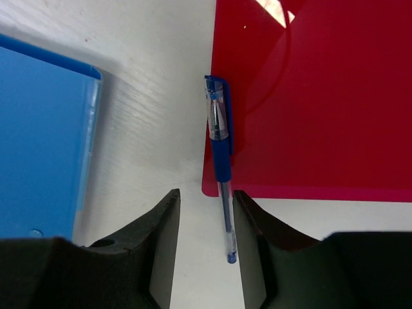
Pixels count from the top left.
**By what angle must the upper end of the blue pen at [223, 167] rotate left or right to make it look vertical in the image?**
turn it right by 5 degrees

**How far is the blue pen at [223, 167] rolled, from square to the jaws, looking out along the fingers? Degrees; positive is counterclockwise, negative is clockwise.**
6

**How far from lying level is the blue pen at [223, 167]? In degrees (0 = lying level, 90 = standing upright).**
3 degrees

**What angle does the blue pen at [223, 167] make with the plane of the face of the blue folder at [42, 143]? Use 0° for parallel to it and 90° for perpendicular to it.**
5 degrees

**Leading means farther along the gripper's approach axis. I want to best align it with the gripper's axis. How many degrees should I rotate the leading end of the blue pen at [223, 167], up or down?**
turn it down by 75 degrees

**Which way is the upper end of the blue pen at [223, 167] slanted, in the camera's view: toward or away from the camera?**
toward

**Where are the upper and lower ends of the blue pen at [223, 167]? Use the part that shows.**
[215, 75] and [232, 263]

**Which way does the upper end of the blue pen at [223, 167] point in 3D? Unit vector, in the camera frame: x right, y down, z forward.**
(-0.11, -0.83, -0.54)

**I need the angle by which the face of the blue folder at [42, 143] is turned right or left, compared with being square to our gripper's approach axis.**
left by 1 degree

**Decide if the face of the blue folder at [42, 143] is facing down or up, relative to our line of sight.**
down

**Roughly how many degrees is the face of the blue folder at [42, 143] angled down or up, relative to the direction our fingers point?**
up by 20 degrees

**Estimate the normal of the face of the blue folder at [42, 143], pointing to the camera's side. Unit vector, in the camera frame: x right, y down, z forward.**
(-0.02, 0.47, -0.88)

